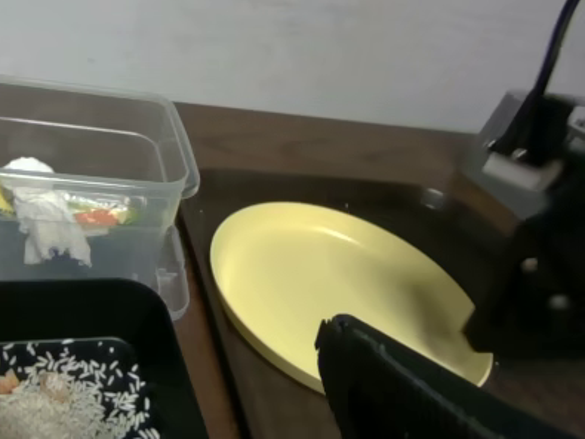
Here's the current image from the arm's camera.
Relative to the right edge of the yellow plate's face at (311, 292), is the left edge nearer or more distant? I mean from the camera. nearer
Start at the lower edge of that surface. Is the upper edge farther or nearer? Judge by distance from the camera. farther
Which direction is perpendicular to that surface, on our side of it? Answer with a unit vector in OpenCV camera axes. x=0.35, y=-0.77, z=-0.53
